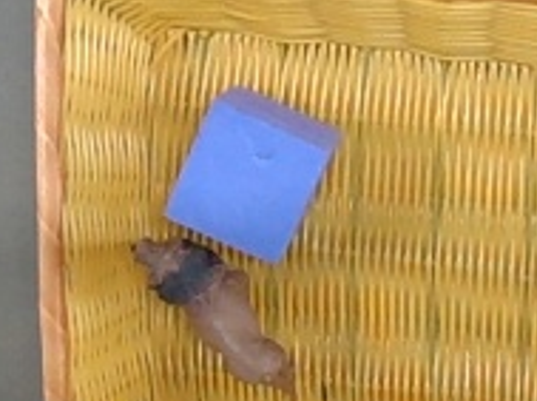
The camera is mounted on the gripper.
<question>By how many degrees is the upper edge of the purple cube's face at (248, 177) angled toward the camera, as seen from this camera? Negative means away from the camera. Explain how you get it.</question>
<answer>Normal (right, down, forward): (-0.15, 0.11, -0.98)
Result: 5</answer>
